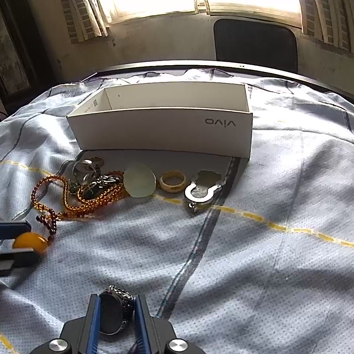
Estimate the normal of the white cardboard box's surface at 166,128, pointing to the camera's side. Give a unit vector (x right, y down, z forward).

(-0.24, 0.62, -0.75)

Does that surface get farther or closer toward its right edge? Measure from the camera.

Closer.

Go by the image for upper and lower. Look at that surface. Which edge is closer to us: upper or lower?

The upper edge.

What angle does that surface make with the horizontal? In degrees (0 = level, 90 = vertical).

90 degrees.

